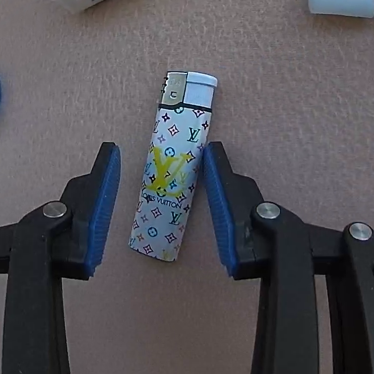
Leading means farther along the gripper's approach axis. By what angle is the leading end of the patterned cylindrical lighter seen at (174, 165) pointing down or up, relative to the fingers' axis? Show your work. Ends: upper (193, 71); lower (153, 258)
Axis, lower to upper (right, down, forward): [0.21, -0.95, -0.23]
Fingers: [-0.08, -0.59, 0.80]
Result: 68 deg up
